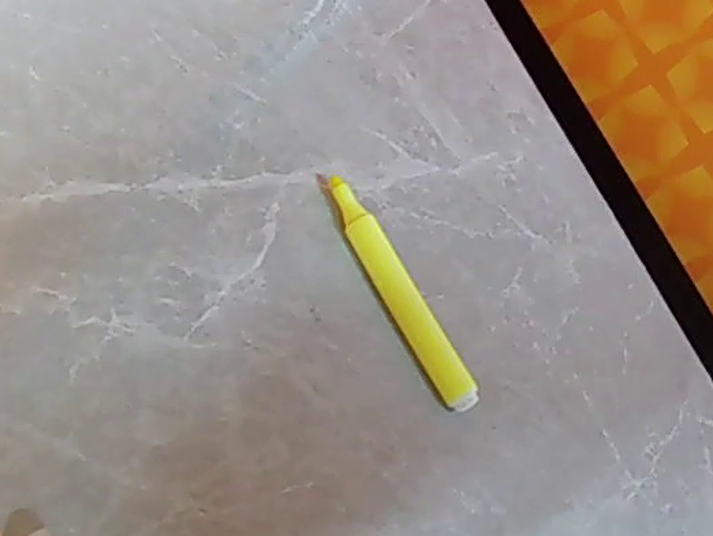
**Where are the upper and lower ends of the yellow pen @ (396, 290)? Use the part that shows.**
(328, 172) and (468, 407)

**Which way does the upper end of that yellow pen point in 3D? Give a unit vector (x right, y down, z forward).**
(-0.50, -0.83, 0.24)

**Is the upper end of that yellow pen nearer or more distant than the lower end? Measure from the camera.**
more distant

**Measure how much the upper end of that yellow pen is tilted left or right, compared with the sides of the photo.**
left by 31°

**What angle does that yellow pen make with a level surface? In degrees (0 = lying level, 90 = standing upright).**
2°

